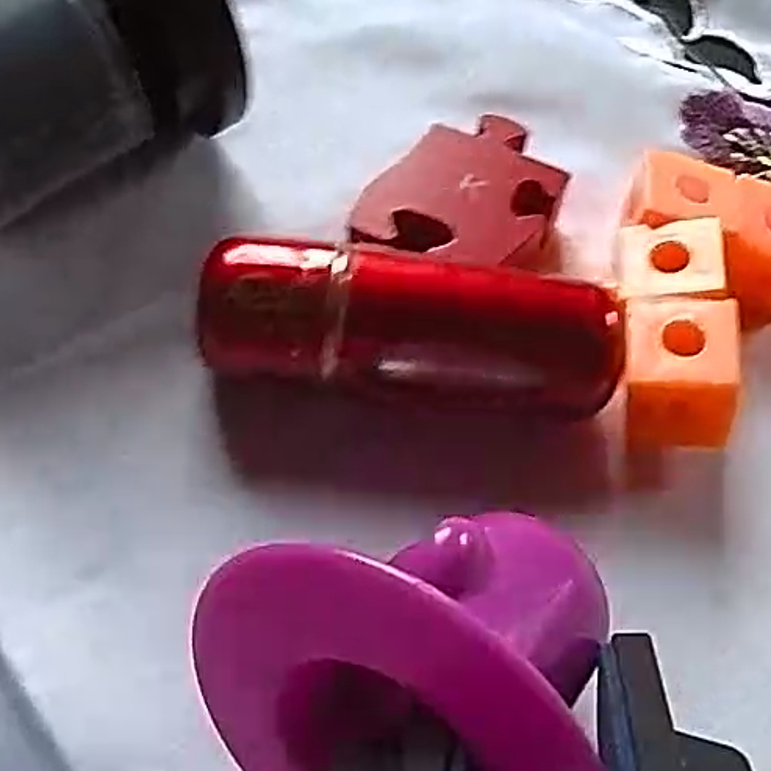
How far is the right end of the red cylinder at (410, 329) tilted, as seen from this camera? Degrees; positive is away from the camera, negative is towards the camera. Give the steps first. Ends: right (624, 358); left (197, 302)
Axis, left to right (right, down, forward): x=0.99, y=0.12, z=0.04
Result: 4
